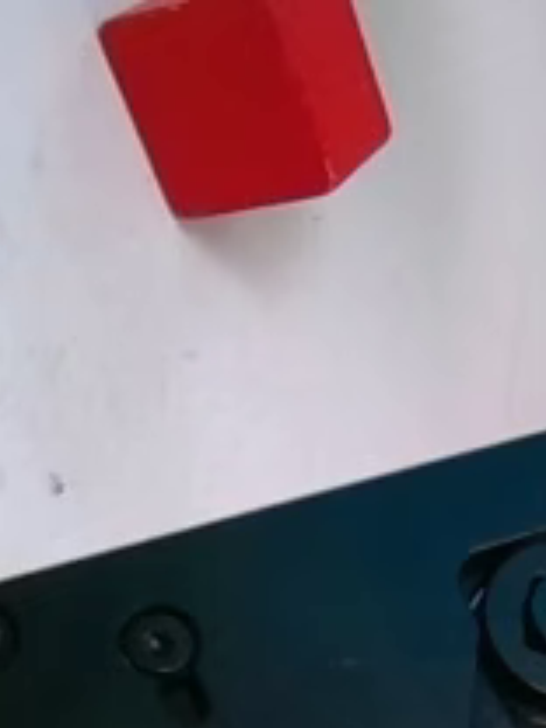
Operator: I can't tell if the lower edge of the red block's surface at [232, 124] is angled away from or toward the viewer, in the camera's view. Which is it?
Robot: Away
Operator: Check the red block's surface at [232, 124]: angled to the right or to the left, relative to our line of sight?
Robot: Left
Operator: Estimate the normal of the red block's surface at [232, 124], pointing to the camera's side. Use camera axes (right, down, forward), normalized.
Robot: x=-0.31, y=0.43, z=-0.85
